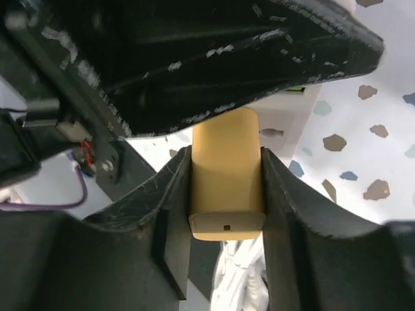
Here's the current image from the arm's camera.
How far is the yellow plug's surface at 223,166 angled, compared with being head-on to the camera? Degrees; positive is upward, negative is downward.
17
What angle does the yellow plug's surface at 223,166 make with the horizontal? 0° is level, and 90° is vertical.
62°.
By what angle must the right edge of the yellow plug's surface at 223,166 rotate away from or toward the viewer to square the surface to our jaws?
0°.
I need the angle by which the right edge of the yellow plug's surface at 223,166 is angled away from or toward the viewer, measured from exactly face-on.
1° toward the viewer.
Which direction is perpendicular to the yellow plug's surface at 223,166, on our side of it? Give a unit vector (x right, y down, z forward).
(-0.06, -0.33, -0.94)
